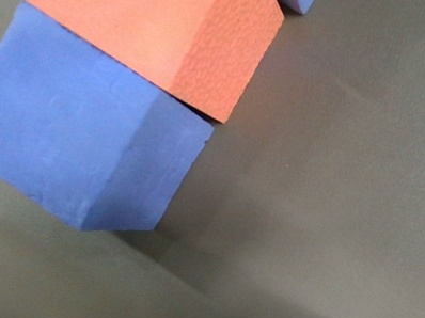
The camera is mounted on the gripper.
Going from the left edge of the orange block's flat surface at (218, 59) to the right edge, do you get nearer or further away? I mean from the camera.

further away

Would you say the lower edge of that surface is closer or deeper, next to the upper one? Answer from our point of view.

deeper

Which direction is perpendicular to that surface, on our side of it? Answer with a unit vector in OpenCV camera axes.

x=0.78, y=0.49, z=-0.39

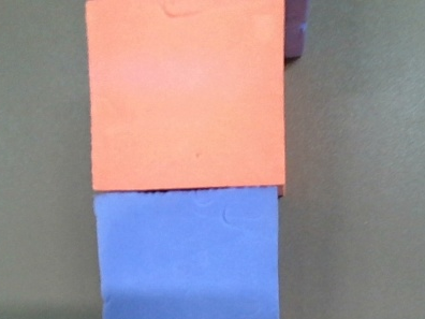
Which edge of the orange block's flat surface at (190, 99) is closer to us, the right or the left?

right

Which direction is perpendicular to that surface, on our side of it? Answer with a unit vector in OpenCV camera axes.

x=-0.15, y=-0.13, z=-0.98

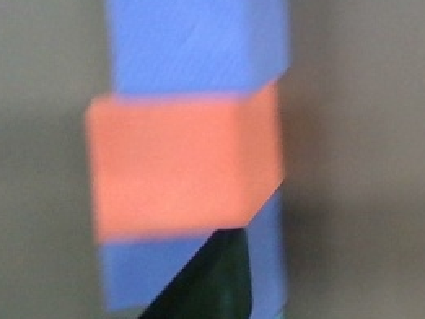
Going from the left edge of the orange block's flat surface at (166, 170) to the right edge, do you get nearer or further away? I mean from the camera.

nearer

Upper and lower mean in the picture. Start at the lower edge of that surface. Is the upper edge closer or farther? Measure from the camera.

closer

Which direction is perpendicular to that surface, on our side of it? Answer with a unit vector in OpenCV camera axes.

x=-0.33, y=0.29, z=-0.90

